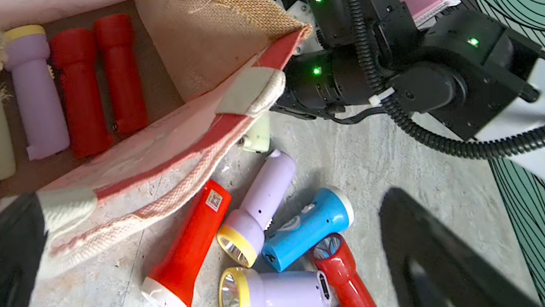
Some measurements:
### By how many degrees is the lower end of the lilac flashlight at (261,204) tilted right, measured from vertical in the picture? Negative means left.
-29

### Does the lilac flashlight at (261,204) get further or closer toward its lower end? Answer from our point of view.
closer

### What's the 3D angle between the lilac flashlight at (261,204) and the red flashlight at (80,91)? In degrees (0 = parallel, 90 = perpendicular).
63 deg

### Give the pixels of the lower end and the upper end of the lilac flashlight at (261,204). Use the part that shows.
(231,257) and (288,155)

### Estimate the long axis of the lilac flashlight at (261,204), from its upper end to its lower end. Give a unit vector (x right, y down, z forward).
(-0.50, 0.72, -0.48)

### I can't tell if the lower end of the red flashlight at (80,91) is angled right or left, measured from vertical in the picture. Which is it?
right

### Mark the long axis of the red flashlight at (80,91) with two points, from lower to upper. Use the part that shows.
(91,156) and (71,29)

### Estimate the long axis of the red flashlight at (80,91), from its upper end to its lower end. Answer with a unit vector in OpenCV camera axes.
(0.23, 0.94, 0.23)

